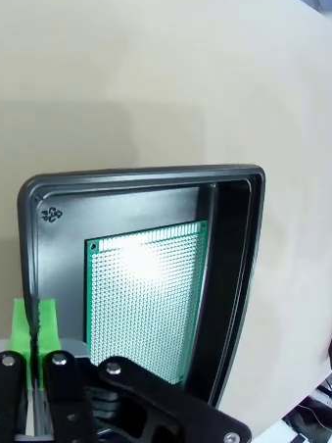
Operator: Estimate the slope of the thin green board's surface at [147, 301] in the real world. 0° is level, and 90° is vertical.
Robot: 4 degrees
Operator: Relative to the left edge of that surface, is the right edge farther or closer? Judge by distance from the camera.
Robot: farther
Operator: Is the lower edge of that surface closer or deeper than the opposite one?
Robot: deeper
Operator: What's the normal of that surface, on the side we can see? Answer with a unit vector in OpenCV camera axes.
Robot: [0.58, 0.24, -0.78]
